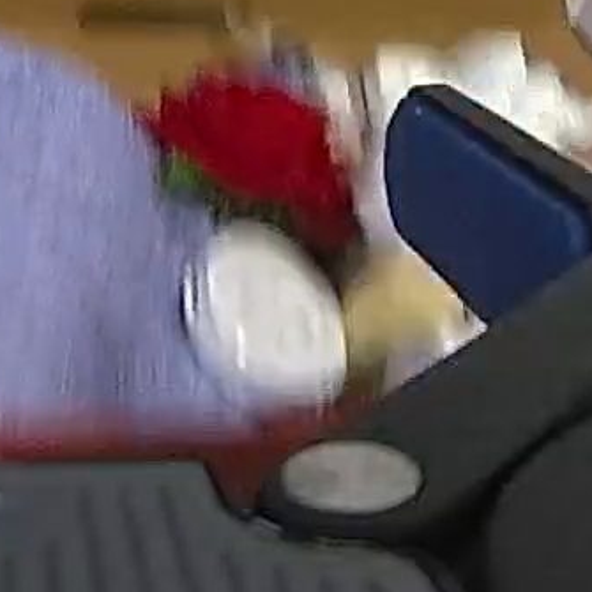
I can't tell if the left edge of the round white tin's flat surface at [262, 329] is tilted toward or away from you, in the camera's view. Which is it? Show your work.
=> Normal (right, down, forward): (0.44, -0.61, -0.65)
Result: toward
